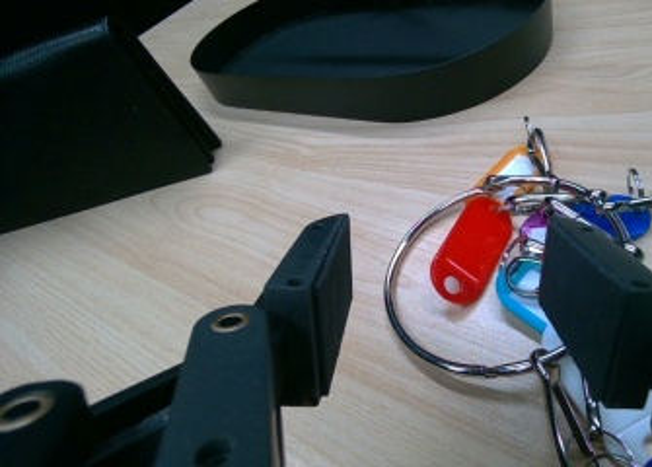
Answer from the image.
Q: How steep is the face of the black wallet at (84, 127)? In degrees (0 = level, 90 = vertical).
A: 85°
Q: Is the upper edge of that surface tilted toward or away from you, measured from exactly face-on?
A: Toward
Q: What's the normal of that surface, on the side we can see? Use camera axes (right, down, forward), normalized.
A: [-0.03, 0.66, -0.75]
